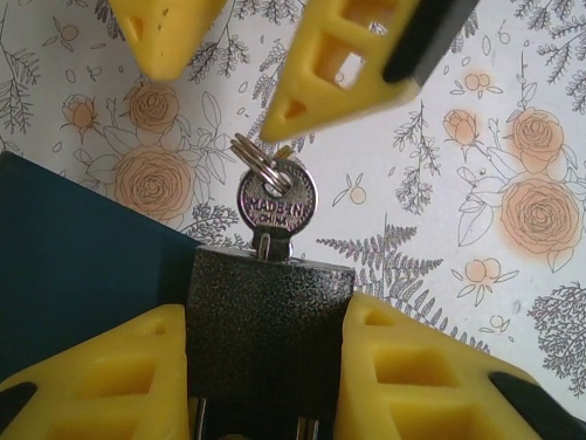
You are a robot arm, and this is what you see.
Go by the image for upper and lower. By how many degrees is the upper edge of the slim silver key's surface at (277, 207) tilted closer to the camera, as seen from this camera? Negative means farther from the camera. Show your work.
Normal (right, down, forward): x=0.09, y=0.00, z=-1.00
Result: -2
